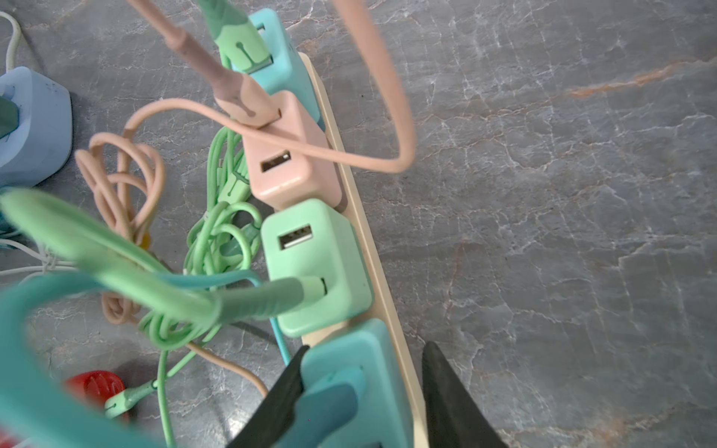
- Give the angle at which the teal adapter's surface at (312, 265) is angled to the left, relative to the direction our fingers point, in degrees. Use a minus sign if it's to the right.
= 9
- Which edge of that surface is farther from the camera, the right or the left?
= The left edge
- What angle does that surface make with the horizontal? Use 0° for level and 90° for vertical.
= 5 deg
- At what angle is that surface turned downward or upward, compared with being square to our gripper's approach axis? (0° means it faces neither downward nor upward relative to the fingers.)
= 41 deg upward
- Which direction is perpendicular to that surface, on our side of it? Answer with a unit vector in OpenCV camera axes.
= x=-0.14, y=-0.23, z=-0.96
